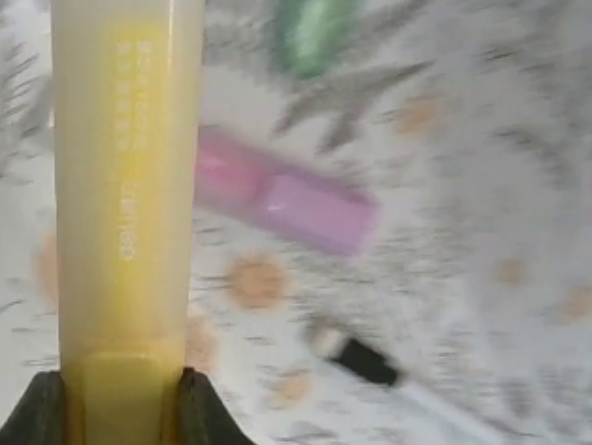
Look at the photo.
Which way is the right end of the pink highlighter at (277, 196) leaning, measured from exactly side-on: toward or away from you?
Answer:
Away from me
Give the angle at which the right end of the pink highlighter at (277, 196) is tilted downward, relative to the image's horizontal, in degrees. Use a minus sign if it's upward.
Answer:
23
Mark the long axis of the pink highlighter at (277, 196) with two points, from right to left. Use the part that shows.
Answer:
(369, 235) and (187, 158)
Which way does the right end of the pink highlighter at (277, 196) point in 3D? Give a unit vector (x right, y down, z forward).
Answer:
(0.83, 0.35, 0.44)
